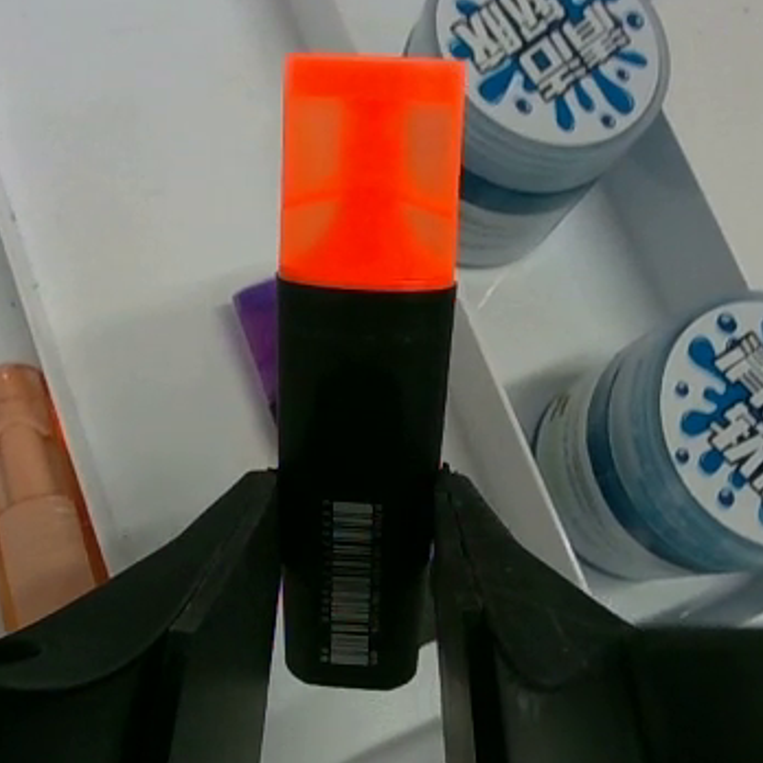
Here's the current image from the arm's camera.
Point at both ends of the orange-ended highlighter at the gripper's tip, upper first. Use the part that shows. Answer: (379,57) and (346,687)
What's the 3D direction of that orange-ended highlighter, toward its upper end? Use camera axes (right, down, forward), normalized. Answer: [0.06, -0.94, -0.35]
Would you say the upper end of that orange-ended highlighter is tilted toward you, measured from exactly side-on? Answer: yes
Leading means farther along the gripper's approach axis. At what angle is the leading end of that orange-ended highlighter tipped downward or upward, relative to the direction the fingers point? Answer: upward by 61 degrees
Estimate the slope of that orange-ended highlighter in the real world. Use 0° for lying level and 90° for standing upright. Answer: 35 degrees
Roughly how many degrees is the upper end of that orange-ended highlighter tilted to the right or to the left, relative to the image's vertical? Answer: to the right by 3 degrees
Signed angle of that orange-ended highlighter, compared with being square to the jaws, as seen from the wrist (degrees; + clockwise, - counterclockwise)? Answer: 4
